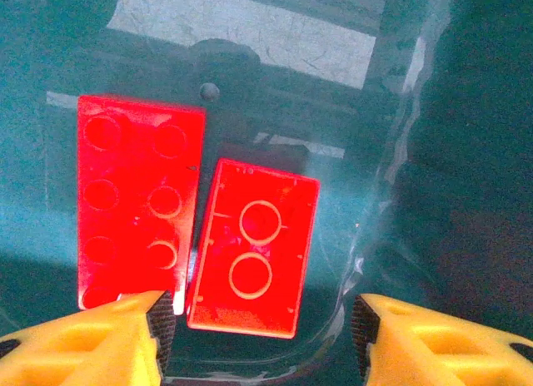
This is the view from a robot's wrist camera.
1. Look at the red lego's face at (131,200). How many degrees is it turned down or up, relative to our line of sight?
Down by 20 degrees.
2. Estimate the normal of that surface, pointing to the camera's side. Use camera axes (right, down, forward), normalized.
x=0.16, y=0.31, z=-0.94
